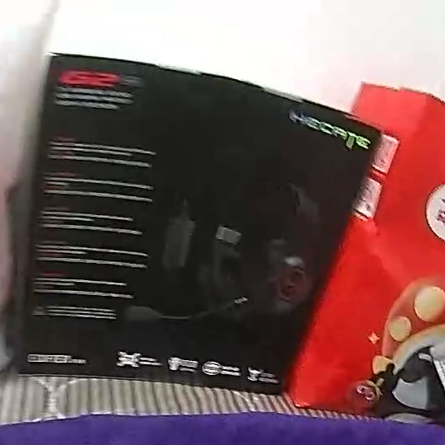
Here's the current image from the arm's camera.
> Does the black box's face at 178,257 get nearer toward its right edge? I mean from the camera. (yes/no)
no
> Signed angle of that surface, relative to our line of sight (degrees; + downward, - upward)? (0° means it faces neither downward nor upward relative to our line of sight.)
19
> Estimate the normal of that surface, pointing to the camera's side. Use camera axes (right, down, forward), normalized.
[0.22, 0.26, -0.94]
